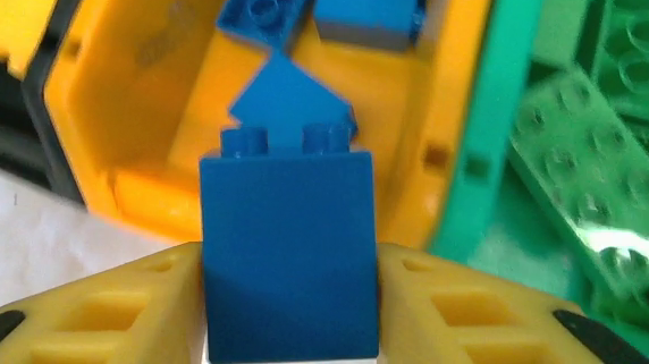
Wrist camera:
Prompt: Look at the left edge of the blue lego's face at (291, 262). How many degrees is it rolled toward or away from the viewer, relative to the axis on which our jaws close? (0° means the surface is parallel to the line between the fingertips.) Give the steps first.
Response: Normal (right, down, forward): (0.04, 0.19, -0.98)
Line between the fingertips: (1.00, -0.01, 0.09)
Result: 3° away from the viewer

